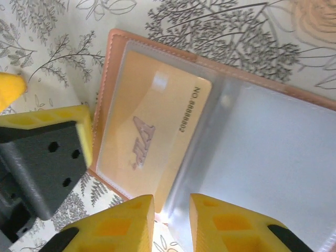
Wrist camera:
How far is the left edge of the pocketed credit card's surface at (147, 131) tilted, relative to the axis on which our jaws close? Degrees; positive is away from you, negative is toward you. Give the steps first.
Normal (right, down, forward): x=-0.46, y=0.16, z=-0.88
Line between the fingertips: x=1.00, y=-0.02, z=-0.01
Result: 27

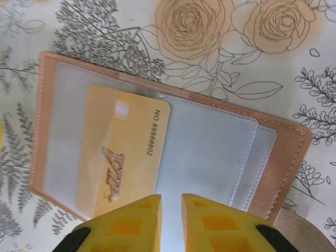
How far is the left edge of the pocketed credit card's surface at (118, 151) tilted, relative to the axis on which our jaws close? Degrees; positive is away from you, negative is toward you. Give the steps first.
Normal (right, down, forward): x=-0.35, y=0.14, z=-0.92
Line between the fingertips: x=1.00, y=-0.02, z=-0.01
Result: 20

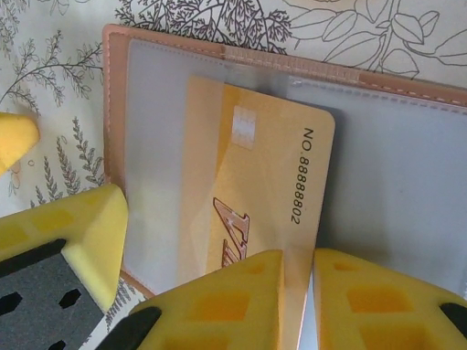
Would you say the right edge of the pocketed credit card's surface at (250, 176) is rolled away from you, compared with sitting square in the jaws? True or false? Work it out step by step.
Normal (right, down, forward): x=-0.72, y=0.18, z=-0.67
Line between the fingertips: x=0.99, y=-0.01, z=-0.17
Result: False

